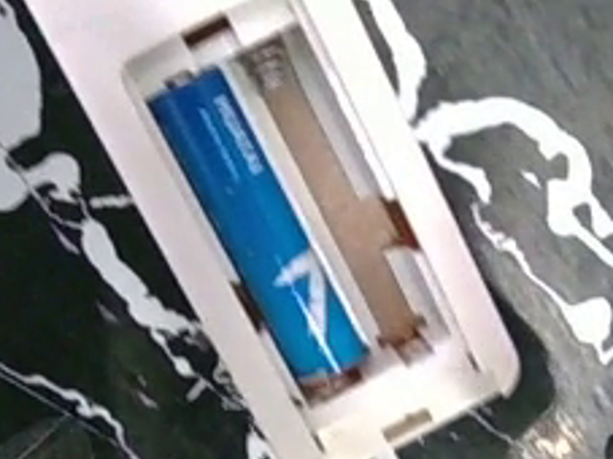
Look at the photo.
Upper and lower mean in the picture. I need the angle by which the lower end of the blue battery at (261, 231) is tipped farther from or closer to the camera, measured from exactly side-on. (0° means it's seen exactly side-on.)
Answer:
12 deg farther
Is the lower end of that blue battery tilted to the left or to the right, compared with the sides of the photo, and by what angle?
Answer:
28 deg right
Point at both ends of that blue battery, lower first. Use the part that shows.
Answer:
(337, 376) and (182, 81)
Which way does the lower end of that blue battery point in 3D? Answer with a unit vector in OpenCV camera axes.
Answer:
(0.44, 0.87, 0.21)
